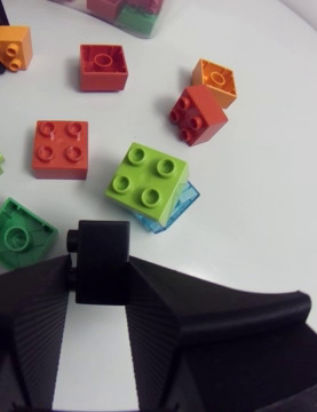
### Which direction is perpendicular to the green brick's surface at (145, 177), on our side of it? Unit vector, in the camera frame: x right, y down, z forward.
x=-0.15, y=-0.25, z=-0.96

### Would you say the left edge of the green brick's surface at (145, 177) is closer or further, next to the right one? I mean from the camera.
further

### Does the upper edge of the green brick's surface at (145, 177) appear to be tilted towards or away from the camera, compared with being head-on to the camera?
away

